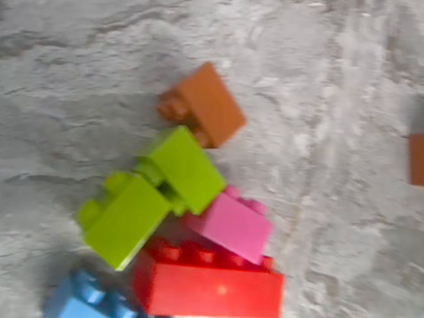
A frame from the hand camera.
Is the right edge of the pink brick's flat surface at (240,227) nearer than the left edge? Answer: no
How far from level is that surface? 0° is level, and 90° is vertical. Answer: 2°
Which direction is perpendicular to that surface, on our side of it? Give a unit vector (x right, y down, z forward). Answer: x=0.40, y=0.03, z=-0.92
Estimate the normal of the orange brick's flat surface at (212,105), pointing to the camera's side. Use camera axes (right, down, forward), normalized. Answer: x=0.42, y=0.04, z=-0.91
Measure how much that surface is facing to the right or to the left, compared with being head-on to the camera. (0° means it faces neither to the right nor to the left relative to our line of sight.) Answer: right by 25°
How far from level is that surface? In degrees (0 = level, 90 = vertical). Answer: 2°
